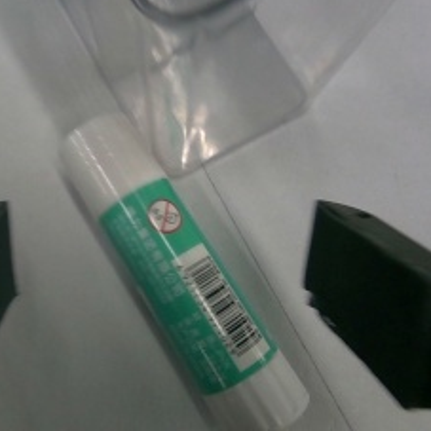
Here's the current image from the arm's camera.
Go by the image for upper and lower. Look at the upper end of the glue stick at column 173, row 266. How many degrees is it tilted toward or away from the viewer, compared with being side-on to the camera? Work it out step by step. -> Ends: upper column 81, row 126; lower column 279, row 429
Axis, lower to upper (right, down, forward): (-0.56, -0.82, 0.11)
Result: 4° away
